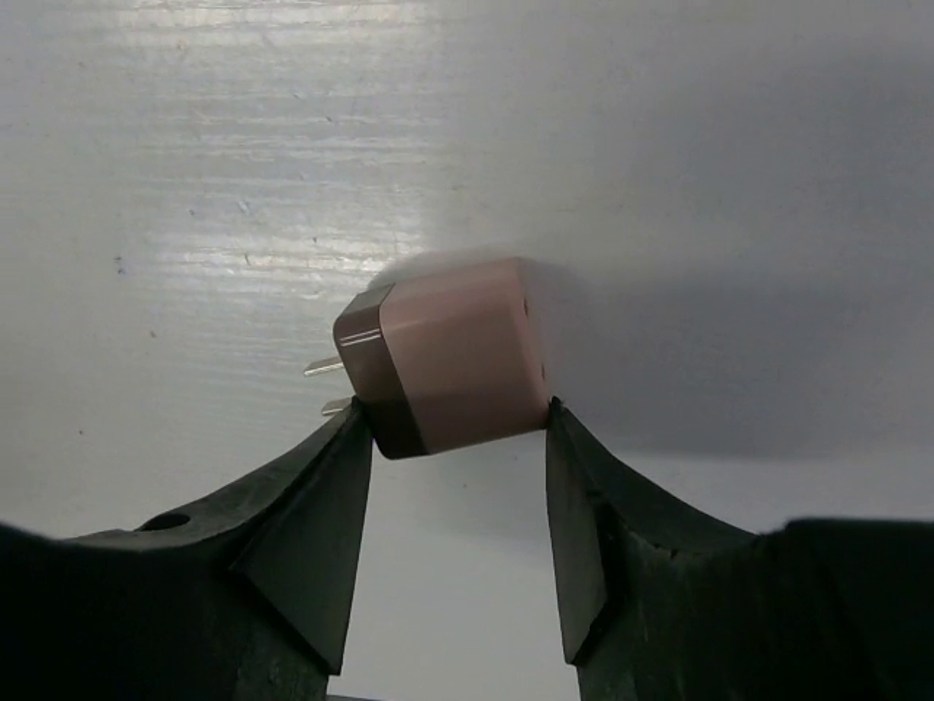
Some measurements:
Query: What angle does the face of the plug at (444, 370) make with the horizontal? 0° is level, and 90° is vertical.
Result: 6 degrees
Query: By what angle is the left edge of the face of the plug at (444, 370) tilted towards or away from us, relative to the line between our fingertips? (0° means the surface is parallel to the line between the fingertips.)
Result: Away by 3 degrees
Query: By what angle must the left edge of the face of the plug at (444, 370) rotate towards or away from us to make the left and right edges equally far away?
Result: Turn it towards us by 7 degrees
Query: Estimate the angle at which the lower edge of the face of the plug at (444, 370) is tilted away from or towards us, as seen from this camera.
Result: Away by 22 degrees
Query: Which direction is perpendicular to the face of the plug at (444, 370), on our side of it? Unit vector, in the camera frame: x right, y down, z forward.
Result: (-0.08, 0.34, -0.94)
